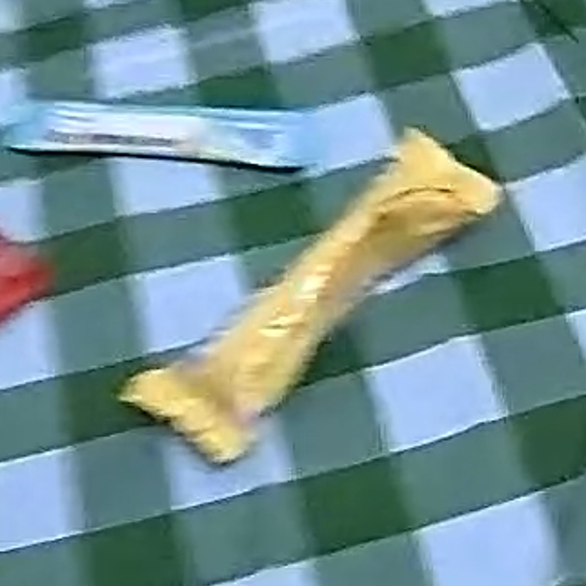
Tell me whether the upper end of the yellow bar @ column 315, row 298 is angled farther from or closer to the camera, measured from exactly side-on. farther from the camera
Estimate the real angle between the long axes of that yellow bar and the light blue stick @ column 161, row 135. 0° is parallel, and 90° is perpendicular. 59 deg
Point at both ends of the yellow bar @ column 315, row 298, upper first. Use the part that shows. column 462, row 147 and column 166, row 448
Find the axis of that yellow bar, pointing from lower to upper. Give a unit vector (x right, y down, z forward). [0.67, -0.67, 0.33]
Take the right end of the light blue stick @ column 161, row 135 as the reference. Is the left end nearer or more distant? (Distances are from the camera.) more distant
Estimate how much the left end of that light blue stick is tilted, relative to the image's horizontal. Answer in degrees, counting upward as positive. 4
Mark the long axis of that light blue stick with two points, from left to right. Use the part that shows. column 6, row 125 and column 315, row 144
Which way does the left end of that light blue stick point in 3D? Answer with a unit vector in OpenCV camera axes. [-0.97, -0.09, 0.24]
